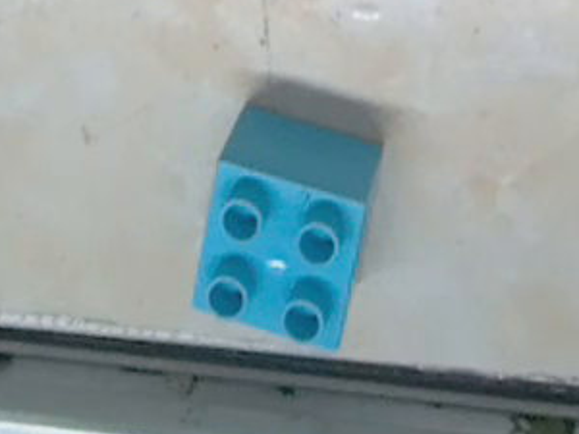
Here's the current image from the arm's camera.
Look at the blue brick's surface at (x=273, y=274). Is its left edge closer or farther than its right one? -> Farther
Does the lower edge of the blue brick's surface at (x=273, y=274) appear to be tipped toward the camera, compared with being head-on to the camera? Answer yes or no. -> No
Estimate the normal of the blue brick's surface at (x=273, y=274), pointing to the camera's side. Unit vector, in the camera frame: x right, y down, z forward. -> (-0.27, 0.51, -0.81)
